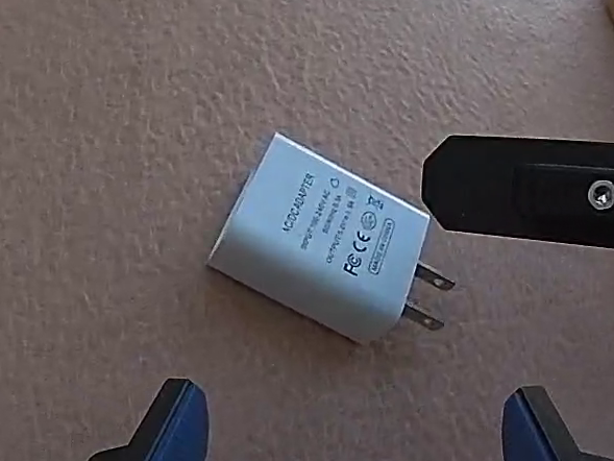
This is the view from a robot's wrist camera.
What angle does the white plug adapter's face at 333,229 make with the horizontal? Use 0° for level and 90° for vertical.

2°

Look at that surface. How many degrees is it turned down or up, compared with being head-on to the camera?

Up by 24°

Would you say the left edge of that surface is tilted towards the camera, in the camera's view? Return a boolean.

True

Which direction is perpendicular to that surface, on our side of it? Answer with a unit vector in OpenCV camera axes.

[0.34, -0.38, -0.86]

